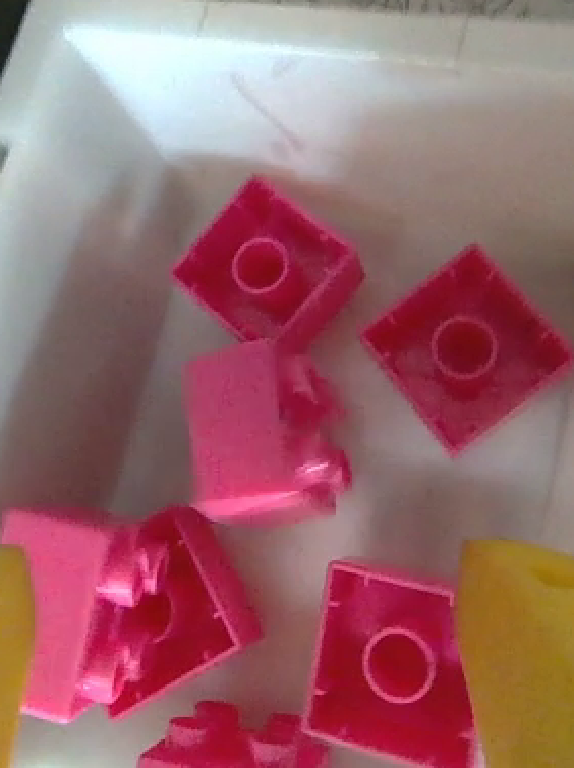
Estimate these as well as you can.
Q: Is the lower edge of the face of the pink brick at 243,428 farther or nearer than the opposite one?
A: Nearer.
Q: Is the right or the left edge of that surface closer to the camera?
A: The right edge.
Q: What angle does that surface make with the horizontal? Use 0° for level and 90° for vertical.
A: 6°.
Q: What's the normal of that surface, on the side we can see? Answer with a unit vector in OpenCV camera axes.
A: (-0.23, -0.29, -0.93)
